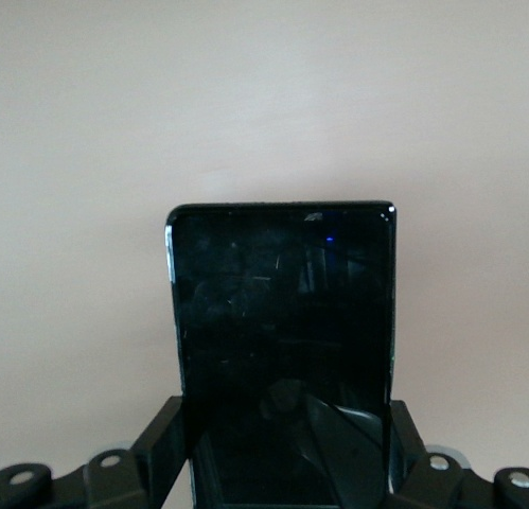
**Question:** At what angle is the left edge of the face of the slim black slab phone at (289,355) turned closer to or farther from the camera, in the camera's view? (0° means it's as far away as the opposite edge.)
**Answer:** Farther by 6°.

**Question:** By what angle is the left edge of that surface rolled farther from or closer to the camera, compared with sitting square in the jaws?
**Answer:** Farther by 2°.

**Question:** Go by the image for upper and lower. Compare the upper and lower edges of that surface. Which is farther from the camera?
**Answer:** Lower.

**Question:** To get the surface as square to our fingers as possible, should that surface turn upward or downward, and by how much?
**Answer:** Turn it up by 6°.

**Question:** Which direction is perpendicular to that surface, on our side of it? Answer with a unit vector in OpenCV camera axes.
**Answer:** [-0.15, 0.18, -0.97]

